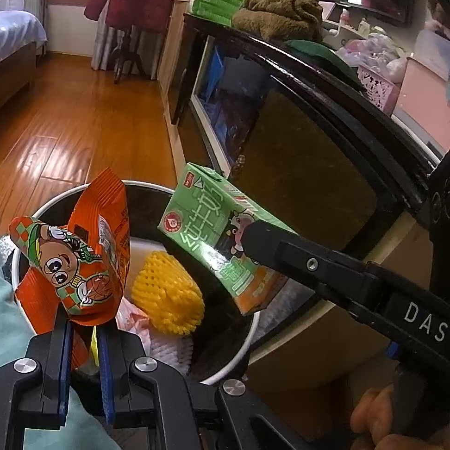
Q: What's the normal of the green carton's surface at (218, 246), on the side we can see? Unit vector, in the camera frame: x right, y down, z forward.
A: x=-0.48, y=-0.08, z=-0.87
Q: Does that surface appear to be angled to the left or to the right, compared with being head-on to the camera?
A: Left.
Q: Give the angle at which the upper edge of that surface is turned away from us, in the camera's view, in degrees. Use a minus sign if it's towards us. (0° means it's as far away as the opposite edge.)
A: 2
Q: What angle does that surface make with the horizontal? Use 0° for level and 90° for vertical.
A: 68°.
